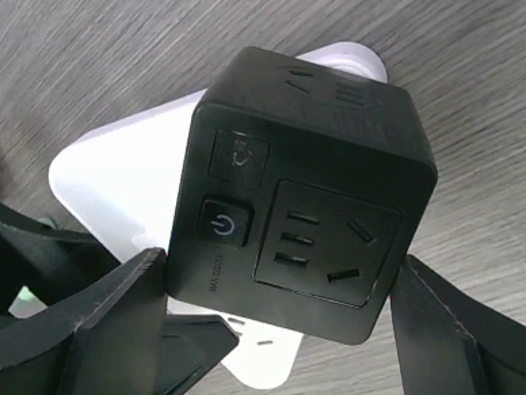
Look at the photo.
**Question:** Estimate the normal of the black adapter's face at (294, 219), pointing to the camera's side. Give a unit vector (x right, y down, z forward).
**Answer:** (-0.15, 0.44, -0.88)

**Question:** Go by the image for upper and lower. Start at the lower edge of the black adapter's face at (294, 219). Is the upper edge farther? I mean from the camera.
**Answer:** no

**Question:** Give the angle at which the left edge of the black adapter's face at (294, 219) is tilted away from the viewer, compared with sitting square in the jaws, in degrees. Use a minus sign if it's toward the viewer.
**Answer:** 6

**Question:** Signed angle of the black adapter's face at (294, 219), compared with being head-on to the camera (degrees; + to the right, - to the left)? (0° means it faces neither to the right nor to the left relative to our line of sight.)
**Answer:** -7

